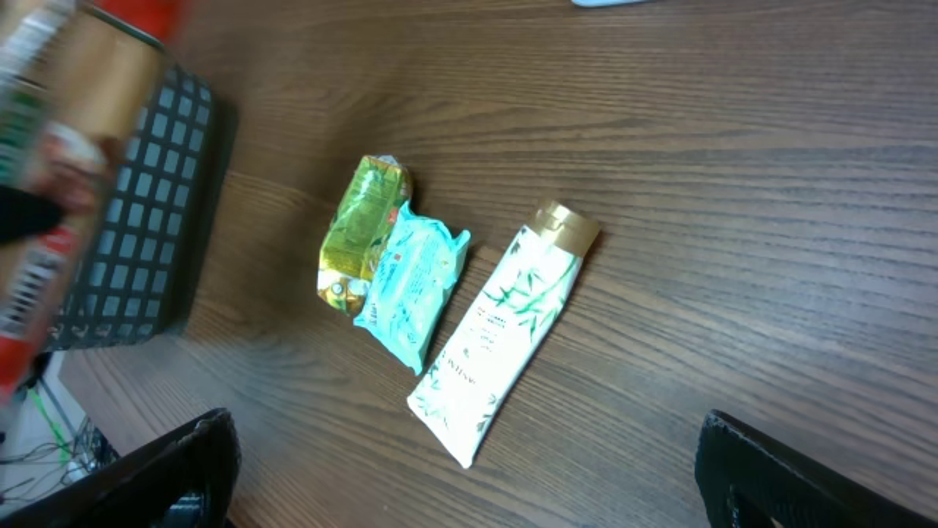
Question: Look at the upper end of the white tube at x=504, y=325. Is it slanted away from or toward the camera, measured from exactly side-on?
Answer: toward the camera

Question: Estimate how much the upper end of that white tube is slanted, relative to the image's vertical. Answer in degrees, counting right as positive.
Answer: 32

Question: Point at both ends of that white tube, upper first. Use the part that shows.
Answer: x=574, y=210 and x=430, y=445

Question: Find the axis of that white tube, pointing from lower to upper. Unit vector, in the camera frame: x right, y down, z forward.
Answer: (0.47, -0.84, -0.27)

